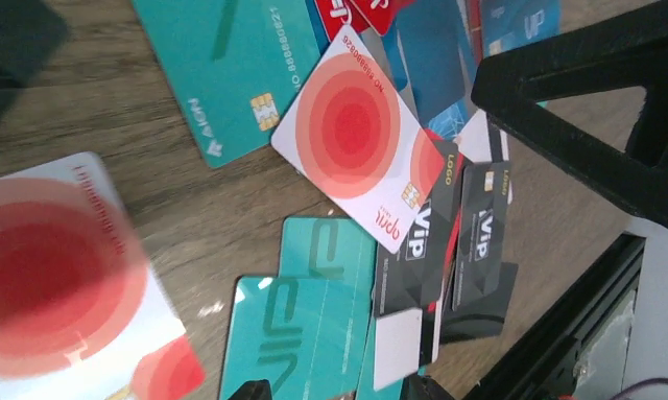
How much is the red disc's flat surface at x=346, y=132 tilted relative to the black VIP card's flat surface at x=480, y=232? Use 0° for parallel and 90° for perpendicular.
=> 2°
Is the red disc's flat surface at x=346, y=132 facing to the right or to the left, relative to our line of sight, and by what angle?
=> 41° right
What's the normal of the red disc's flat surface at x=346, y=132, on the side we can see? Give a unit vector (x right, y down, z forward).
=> x=0.63, y=0.15, z=-0.76
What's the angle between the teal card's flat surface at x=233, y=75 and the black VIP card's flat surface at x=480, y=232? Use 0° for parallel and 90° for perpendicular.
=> 3°
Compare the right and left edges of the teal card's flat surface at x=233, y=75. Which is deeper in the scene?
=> right
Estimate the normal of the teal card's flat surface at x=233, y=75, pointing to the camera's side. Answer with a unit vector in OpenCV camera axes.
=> x=0.61, y=0.15, z=-0.78
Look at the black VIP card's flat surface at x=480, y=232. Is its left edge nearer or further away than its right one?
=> nearer
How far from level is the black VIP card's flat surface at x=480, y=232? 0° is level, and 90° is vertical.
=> 1°
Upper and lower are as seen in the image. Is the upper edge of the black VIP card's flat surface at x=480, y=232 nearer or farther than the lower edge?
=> nearer
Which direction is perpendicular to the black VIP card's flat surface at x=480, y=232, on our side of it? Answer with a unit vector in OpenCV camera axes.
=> x=0.65, y=0.13, z=-0.75
